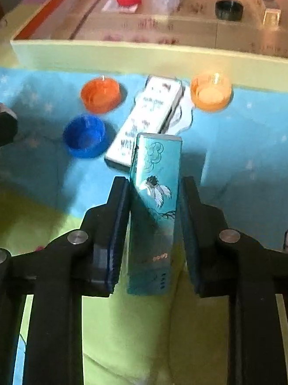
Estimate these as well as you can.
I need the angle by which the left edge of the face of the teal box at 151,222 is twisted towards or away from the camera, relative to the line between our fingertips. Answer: Towards the camera by 7°.
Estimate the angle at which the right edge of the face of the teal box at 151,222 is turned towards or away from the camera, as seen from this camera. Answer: Away from the camera by 7°.
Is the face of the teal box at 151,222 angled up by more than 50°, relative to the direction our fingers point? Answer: No.
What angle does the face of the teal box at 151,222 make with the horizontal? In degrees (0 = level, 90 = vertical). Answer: 23°.
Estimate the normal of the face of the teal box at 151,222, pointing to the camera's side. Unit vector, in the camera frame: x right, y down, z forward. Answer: [0.09, -0.06, -0.99]
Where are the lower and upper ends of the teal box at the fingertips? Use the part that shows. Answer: 147,295 and 158,134
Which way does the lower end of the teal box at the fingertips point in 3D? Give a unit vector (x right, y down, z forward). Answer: [-0.07, 0.99, -0.07]
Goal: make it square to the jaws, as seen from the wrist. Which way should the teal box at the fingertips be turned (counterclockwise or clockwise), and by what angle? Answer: Turn it counterclockwise by 4°.
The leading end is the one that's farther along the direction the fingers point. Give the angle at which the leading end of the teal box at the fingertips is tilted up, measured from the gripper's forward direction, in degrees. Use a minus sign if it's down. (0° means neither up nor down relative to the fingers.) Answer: 55
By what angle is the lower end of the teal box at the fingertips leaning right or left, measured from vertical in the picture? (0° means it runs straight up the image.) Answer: Left by 4°.
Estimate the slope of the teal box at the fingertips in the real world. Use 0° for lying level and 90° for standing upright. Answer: 18°.
